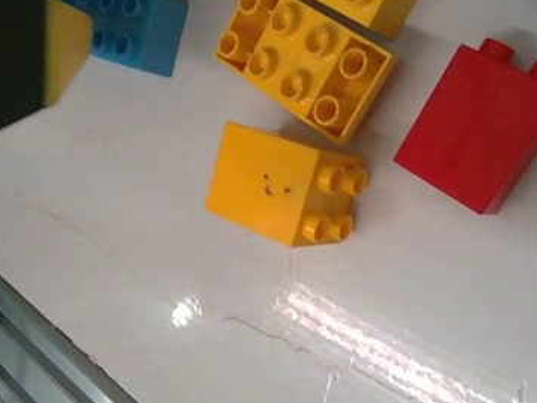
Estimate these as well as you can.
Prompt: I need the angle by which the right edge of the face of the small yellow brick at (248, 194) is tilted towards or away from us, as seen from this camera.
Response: 37° towards.

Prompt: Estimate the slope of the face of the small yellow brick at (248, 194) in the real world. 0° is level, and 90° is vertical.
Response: 0°.

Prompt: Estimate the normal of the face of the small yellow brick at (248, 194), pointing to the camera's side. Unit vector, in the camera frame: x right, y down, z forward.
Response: [-0.57, -0.02, -0.82]

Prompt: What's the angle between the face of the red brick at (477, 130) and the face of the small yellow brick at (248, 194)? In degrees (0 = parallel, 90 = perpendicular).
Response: 0°.

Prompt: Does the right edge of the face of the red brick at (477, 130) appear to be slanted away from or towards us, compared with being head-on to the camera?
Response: Towards.

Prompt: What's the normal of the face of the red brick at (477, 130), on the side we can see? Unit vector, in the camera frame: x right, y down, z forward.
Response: [-0.57, -0.02, -0.82]

